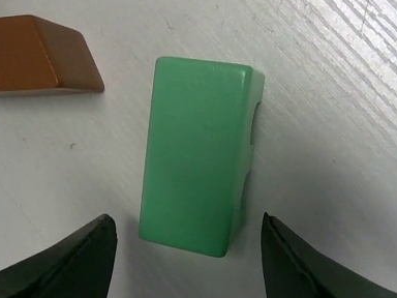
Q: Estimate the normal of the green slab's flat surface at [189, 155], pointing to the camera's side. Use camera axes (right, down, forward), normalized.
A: (-0.26, 0.06, -0.96)
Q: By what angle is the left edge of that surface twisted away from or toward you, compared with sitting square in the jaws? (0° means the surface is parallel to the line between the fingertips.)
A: 14 deg away
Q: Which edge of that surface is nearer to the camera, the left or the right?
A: right
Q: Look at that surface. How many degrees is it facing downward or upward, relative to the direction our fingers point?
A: 43 deg up
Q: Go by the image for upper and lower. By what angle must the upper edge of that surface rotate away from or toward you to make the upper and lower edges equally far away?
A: turn it 4 deg away from me
